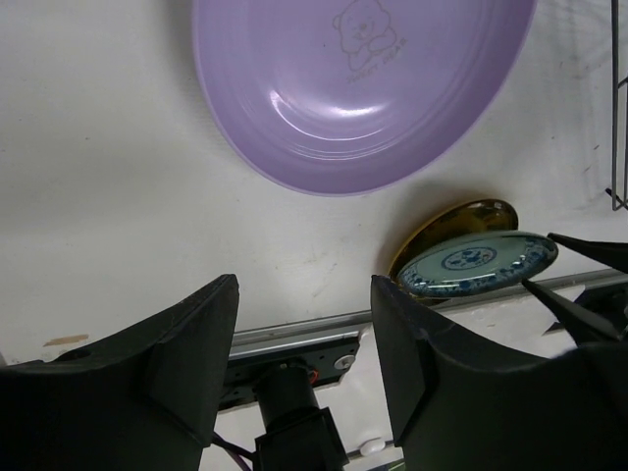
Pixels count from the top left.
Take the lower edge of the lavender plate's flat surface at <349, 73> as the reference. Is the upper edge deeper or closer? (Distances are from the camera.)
Closer.

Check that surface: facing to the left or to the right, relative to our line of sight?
Right.

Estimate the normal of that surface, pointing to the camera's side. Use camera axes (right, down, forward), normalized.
[0.34, 0.61, -0.71]

